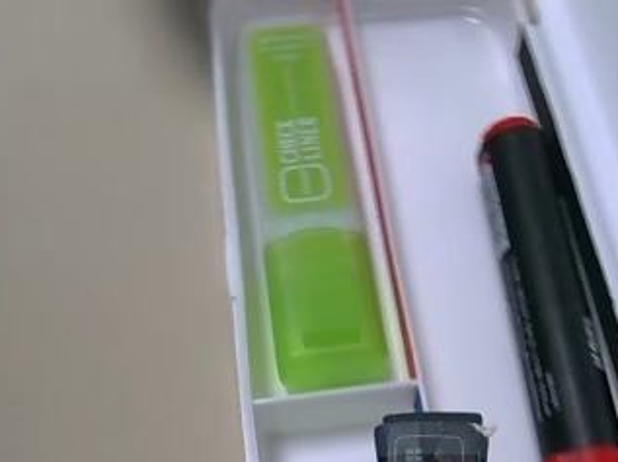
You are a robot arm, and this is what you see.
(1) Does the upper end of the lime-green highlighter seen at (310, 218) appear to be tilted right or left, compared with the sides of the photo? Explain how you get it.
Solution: Ends: upper (283, 26); lower (334, 388)
Result: left
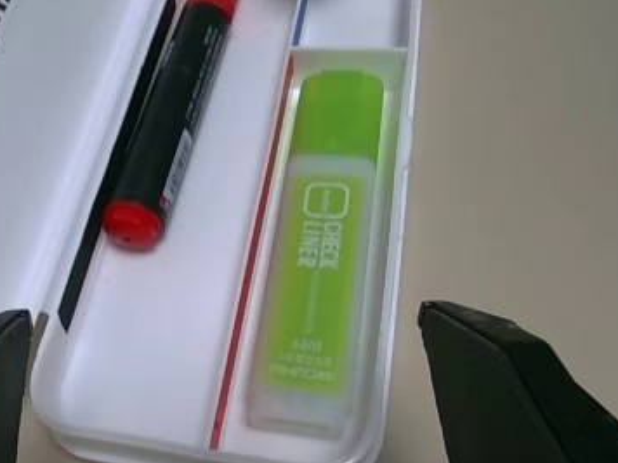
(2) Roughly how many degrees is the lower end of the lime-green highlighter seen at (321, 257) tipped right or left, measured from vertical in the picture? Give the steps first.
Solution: Ends: lower (298, 435); upper (344, 70)
Result: left by 7 deg
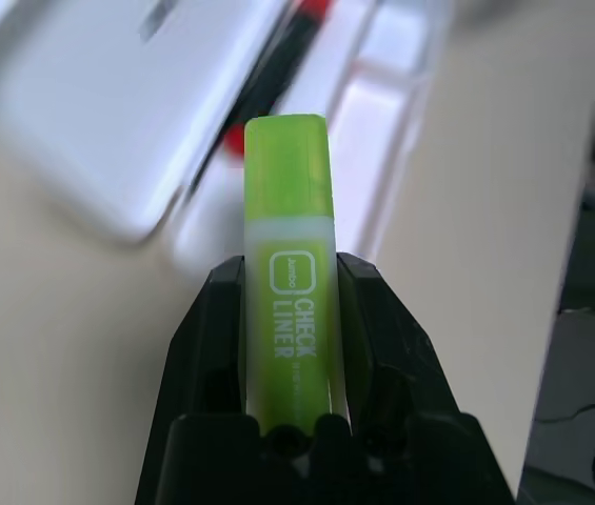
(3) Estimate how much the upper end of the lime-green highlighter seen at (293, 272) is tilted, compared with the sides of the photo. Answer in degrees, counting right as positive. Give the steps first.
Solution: Ends: upper (284, 115); lower (301, 434)
Result: -3
